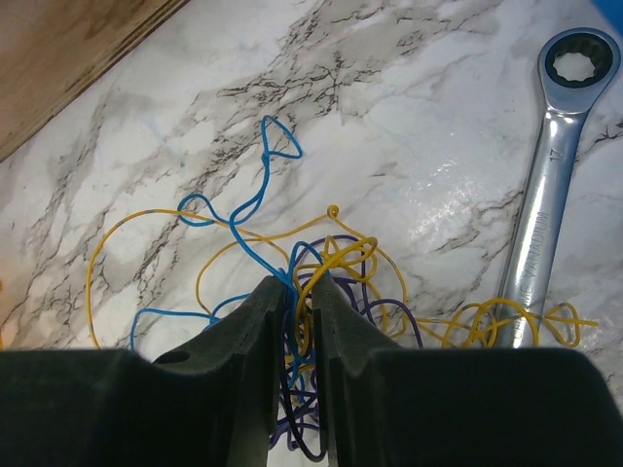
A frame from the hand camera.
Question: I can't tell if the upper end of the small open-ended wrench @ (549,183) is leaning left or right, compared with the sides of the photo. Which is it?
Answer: right

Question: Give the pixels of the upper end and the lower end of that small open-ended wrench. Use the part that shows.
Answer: (584,28) and (518,317)

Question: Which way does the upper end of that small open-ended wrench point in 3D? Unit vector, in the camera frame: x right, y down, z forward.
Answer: (0.23, -0.97, 0.01)

